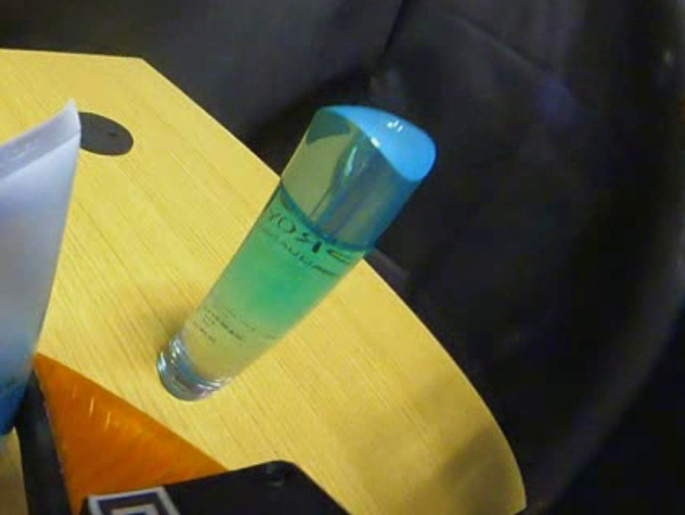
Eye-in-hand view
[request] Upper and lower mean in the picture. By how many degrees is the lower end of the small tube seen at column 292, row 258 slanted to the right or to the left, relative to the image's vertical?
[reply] left by 39 degrees
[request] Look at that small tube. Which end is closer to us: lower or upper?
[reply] upper
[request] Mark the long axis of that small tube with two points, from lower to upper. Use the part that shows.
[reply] column 167, row 390 and column 391, row 112
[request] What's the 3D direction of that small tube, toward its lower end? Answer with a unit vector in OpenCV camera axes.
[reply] [-0.53, 0.66, 0.53]
